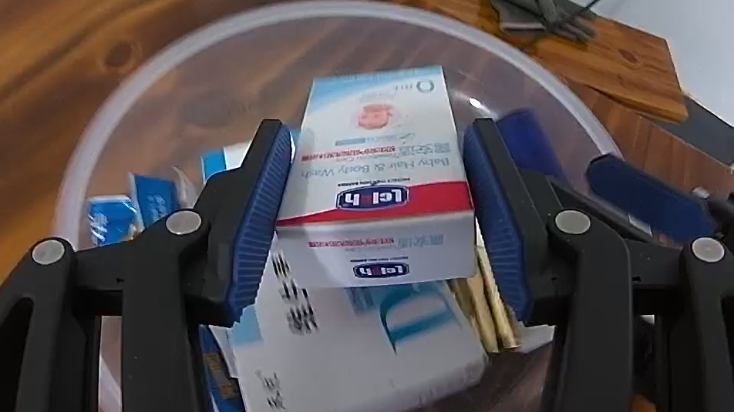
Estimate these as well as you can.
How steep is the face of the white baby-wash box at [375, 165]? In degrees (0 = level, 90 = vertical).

25°

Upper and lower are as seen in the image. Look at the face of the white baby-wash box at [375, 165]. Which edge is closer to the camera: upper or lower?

the lower edge

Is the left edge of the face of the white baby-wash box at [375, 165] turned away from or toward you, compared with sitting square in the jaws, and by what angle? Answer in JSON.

{"direction": "away", "degrees": 11}

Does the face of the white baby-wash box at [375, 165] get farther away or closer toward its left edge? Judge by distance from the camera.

farther away

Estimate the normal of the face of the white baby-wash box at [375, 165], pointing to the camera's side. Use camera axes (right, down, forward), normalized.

[-0.18, -0.67, -0.72]

